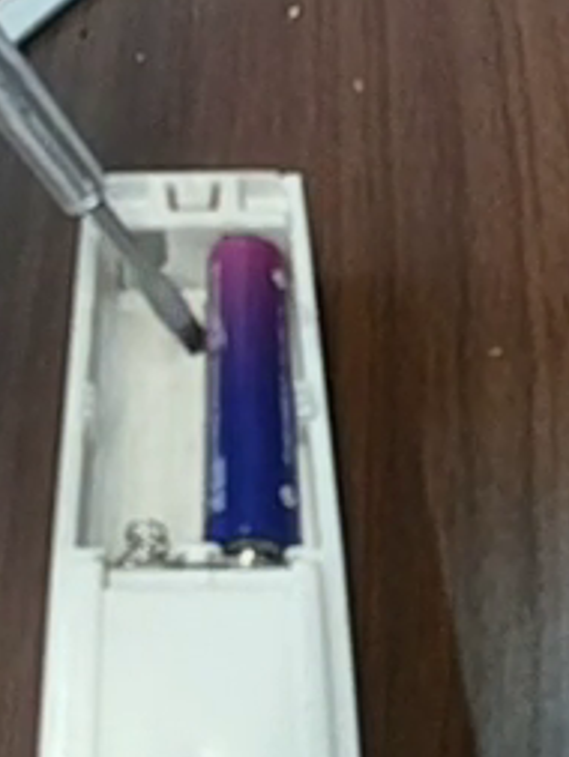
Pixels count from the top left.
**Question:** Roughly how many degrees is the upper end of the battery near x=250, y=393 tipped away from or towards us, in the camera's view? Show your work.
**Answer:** Ends: upper x=250, y=234; lower x=248, y=552
Axis, lower to upper (right, down, forward): (-0.02, -0.80, 0.60)
Result: away by 37°

